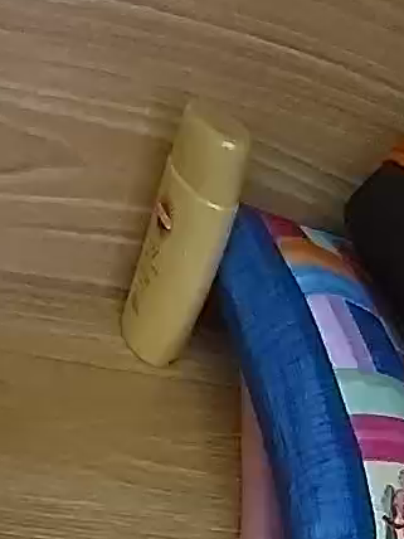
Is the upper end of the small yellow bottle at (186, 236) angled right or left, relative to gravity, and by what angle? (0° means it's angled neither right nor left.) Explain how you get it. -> Ends: upper (219, 110); lower (144, 360)
Axis, lower to upper (right, down, forward): x=0.33, y=-0.82, z=-0.47
Up: x=0.35, y=-0.82, z=-0.46
Result: left by 1°
